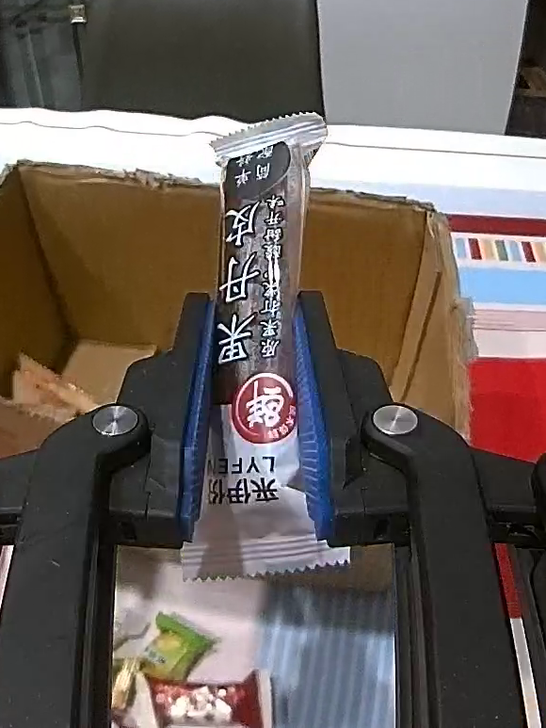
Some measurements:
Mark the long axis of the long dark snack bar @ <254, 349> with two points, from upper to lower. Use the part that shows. <262, 114> and <245, 581>
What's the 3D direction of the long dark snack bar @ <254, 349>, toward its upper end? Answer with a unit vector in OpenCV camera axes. x=0.02, y=-0.93, z=0.37
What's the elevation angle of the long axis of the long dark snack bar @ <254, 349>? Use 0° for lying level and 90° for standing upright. 16 deg
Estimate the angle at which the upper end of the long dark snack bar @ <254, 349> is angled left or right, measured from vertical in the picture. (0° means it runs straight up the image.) 2 deg right
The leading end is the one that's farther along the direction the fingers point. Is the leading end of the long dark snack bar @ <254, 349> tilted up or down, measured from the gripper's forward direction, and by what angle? 33 deg up
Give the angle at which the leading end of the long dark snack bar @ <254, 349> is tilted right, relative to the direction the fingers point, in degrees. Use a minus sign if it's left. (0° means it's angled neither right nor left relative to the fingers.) 2
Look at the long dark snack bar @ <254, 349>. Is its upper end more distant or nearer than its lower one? more distant
